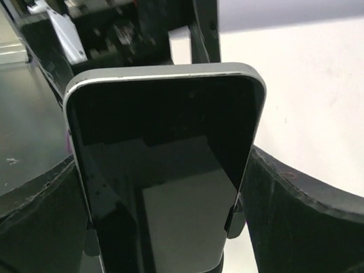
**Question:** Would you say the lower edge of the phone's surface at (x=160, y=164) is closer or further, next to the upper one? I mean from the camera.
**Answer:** Further.

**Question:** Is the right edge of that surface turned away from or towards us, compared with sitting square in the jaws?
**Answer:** Away.

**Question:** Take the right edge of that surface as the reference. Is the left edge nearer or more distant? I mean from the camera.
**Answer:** Nearer.

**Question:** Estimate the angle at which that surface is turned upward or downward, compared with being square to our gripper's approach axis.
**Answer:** 15 deg up.

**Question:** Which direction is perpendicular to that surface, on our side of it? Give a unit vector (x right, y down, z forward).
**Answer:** x=0.19, y=0.64, z=-0.74

